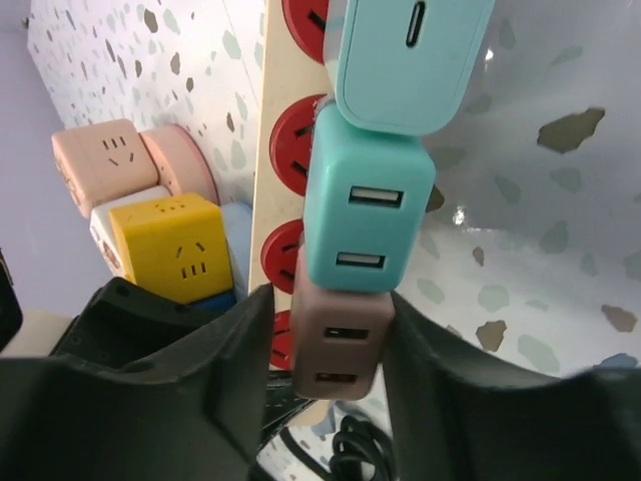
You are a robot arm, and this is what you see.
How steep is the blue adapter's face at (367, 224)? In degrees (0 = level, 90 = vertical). 46°
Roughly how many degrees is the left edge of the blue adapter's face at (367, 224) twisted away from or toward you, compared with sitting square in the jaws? 0°
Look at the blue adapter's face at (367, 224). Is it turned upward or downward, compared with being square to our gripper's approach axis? Upward
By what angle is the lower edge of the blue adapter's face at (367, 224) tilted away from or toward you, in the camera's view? 30° away from me
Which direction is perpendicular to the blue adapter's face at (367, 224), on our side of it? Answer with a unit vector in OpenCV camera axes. (-0.02, 0.53, -0.85)
